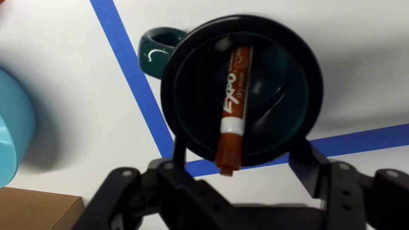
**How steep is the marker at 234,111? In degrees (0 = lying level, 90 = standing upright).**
48 degrees

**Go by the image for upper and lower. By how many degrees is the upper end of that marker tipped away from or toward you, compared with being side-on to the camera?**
24 degrees away

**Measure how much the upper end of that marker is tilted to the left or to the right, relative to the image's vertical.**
7 degrees right

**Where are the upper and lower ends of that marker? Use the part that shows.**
242,45 and 225,175

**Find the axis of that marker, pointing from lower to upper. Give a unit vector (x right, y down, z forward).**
(0.16, -0.92, 0.36)

